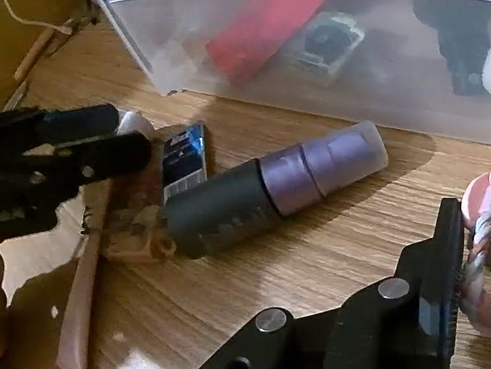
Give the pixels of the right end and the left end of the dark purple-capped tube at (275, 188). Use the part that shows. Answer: (381, 139) and (171, 238)
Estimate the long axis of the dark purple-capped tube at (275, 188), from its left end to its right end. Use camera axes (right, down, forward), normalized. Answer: [0.89, -0.41, -0.19]
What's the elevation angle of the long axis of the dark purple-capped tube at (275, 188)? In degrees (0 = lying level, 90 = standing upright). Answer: 6 degrees
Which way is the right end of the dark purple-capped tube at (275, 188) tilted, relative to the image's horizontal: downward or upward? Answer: Upward
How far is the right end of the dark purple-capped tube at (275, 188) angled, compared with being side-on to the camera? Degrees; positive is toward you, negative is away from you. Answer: 8
